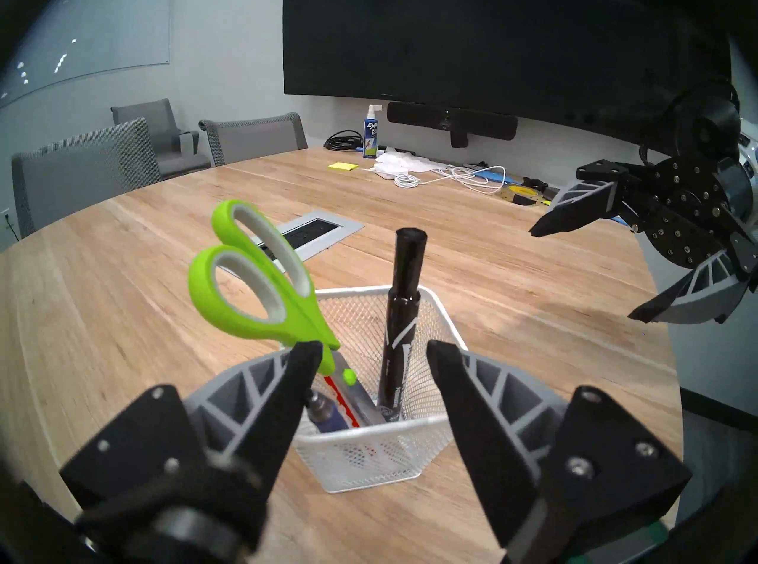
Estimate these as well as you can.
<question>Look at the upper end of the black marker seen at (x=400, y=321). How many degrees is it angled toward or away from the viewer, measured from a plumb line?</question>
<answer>3° away</answer>
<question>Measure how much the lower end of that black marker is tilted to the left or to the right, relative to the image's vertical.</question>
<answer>7° left</answer>
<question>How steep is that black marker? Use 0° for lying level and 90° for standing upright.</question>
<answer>87°</answer>
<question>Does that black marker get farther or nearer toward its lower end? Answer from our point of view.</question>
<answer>Farther</answer>
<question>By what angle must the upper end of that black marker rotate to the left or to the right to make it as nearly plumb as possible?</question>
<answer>Turn it 1° right</answer>
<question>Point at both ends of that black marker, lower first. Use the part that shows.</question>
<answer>(x=387, y=421) and (x=412, y=227)</answer>
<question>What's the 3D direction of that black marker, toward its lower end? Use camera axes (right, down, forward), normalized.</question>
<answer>[-0.06, 0.85, 0.53]</answer>
